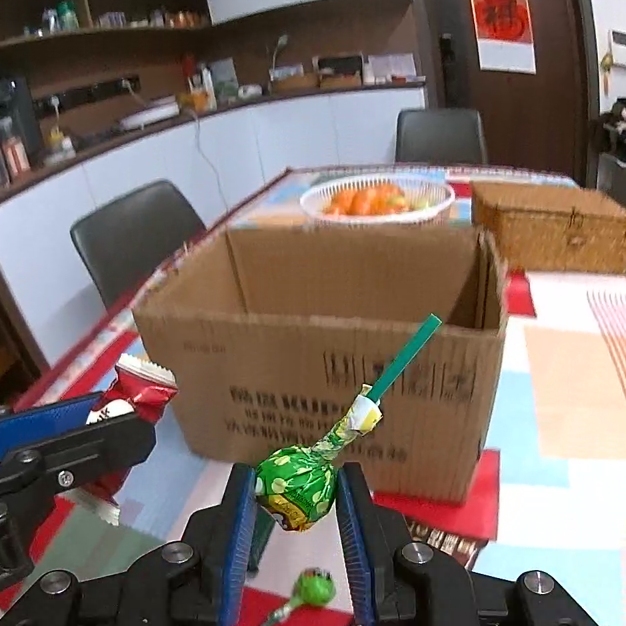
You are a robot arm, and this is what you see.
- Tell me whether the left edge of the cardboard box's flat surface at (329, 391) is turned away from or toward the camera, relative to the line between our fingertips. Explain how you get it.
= Normal (right, down, forward): (-0.31, 0.54, -0.78)
Line between the fingertips: (1.00, 0.01, 0.04)
Result: Away.
